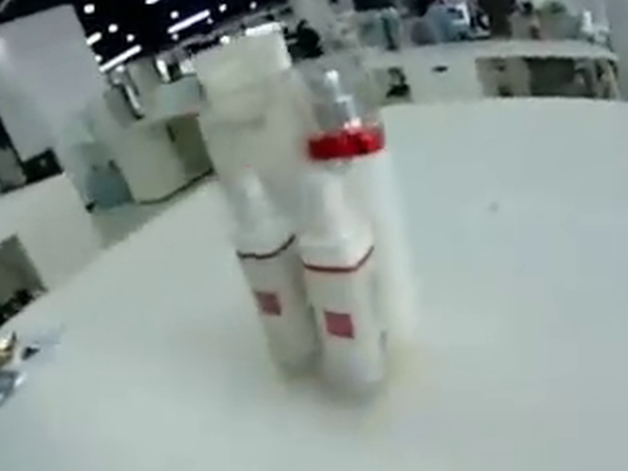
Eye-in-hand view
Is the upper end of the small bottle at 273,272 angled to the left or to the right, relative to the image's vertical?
to the left
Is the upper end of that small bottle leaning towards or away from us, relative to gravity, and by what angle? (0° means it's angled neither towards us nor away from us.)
5 deg away from us
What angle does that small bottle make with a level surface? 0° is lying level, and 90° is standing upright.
85 deg
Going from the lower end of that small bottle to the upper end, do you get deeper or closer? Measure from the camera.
closer
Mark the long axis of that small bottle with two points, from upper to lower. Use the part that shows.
242,173 and 299,372
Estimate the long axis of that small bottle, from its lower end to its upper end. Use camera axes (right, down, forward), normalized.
[-0.22, -0.92, -0.33]
